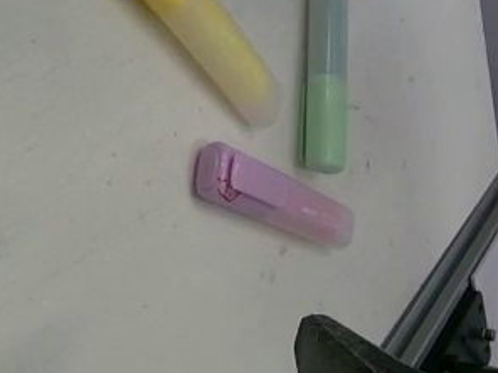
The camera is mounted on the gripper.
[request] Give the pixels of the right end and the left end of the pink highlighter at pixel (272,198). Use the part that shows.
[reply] (352,235) and (194,161)
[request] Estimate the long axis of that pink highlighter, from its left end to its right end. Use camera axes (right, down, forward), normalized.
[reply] x=0.55, y=0.26, z=0.79
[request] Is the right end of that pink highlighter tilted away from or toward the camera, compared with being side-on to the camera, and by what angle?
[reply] 56 degrees away.
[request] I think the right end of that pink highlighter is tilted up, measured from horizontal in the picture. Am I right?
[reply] No.
